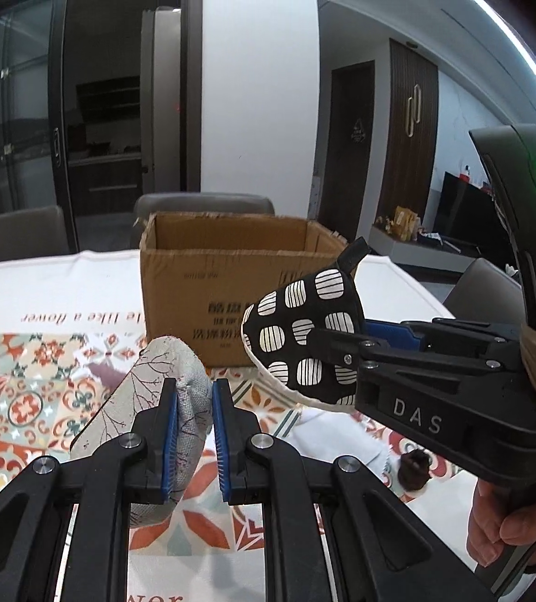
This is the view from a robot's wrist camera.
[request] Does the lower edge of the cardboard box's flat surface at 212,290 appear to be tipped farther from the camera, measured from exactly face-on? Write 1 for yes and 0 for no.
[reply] 1
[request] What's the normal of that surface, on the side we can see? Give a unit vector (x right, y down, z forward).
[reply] [0.23, 0.54, -0.81]
